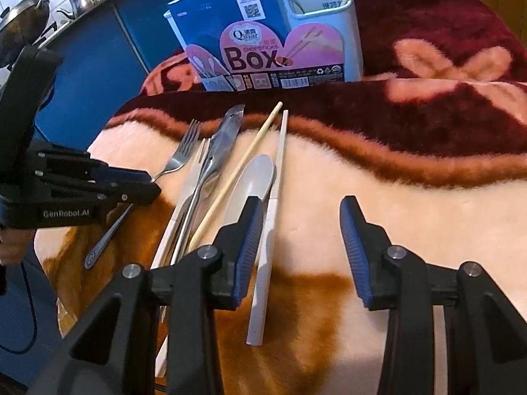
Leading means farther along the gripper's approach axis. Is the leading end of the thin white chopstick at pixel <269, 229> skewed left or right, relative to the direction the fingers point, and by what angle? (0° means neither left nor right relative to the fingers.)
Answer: Right by 4 degrees.
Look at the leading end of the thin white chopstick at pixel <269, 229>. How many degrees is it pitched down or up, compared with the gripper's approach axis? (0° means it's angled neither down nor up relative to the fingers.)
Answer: Up by 29 degrees.
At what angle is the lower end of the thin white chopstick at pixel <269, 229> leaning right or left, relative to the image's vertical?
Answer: Left by 8 degrees.
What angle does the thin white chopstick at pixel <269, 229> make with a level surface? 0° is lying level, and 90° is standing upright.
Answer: 1 degree.
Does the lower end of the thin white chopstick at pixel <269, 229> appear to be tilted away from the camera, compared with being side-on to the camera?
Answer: No.
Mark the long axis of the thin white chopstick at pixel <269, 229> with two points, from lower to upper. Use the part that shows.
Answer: <254, 345> and <287, 110>
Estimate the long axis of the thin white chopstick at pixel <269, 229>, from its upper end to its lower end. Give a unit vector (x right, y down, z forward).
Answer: x=-0.15, y=0.84, z=-0.52
